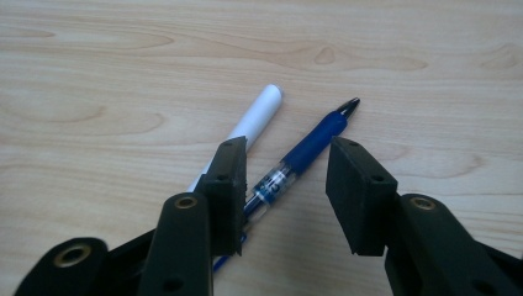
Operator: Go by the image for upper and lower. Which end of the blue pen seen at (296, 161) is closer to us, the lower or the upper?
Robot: The lower end.
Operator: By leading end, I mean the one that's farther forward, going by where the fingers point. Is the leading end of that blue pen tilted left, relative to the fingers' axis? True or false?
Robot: False.
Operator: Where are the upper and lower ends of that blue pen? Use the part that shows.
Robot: (357, 98) and (238, 223)
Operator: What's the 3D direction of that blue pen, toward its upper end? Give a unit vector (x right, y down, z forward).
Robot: x=0.69, y=-0.68, z=0.24
